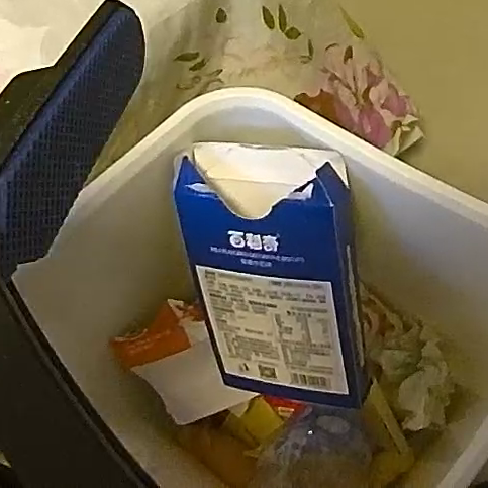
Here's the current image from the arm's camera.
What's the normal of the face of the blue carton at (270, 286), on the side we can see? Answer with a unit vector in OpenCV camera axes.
x=-0.38, y=0.51, z=-0.77

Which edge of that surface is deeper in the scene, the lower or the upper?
the lower edge

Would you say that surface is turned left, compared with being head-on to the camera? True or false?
true

